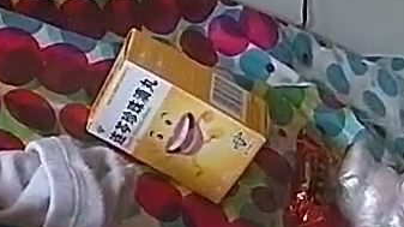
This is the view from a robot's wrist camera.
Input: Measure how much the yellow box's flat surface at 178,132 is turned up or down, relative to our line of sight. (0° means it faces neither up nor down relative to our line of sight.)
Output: Down by 37 deg.
